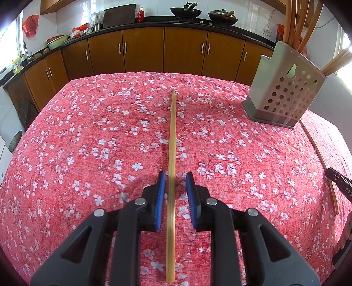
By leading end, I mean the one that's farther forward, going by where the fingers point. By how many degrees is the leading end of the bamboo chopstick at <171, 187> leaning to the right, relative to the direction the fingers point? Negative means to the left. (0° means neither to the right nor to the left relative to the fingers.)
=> 0
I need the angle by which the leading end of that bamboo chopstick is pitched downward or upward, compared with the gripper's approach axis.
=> up by 36°
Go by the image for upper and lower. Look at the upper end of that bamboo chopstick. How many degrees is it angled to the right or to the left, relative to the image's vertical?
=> right by 1°
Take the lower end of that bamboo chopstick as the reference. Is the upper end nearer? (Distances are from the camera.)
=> nope
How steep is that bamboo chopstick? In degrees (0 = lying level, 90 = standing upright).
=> 0°
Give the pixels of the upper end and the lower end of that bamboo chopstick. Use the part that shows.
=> <173, 88> and <170, 282>
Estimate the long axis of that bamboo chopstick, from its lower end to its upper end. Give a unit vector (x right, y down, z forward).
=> [0.00, -0.78, 0.63]
